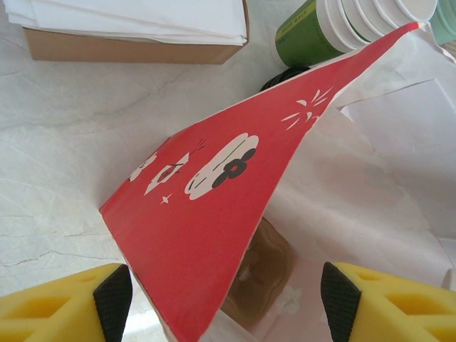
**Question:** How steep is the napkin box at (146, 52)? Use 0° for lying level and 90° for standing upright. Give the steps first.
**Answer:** Ends: right (245, 57); left (27, 46)
Axis, left to right (right, down, forward): x=0.85, y=-0.15, z=0.50
Up: x=0.49, y=-0.04, z=-0.87
Result: 1°

